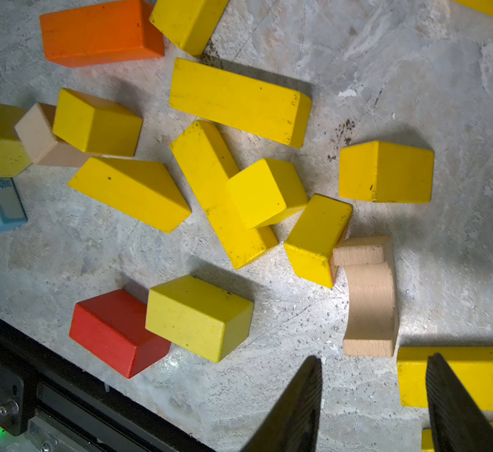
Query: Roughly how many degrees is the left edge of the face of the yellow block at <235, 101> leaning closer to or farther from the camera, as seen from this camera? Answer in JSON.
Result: {"direction": "farther", "degrees": 38}
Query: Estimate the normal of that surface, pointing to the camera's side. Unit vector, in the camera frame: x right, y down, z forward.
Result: (-0.59, 0.17, -0.79)
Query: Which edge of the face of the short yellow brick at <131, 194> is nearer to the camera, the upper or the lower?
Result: the upper edge
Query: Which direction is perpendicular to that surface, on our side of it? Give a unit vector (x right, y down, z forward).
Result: (-0.04, 0.63, -0.77)
